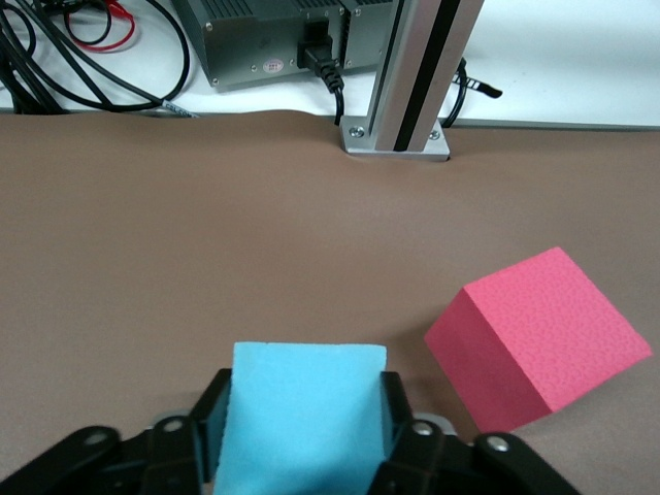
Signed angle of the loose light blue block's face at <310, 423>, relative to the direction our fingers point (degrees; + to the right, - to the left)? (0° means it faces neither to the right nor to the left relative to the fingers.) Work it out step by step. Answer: Normal (right, down, forward): [0.07, -0.52, -0.85]
Fingers: [0.01, -0.08, 1.00]
Result: 7
